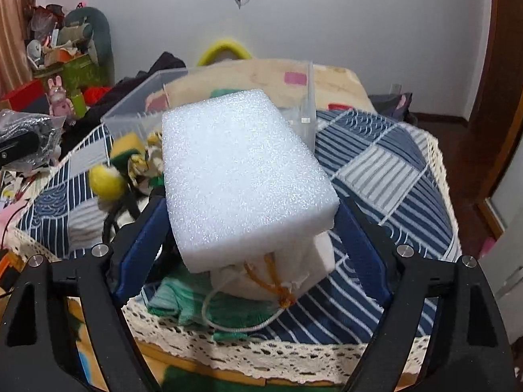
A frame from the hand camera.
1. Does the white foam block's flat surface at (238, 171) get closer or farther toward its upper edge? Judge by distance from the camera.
farther
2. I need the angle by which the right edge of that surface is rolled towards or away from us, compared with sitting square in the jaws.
3 deg towards
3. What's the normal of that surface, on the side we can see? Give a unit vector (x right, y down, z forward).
x=-0.02, y=-0.60, z=-0.80
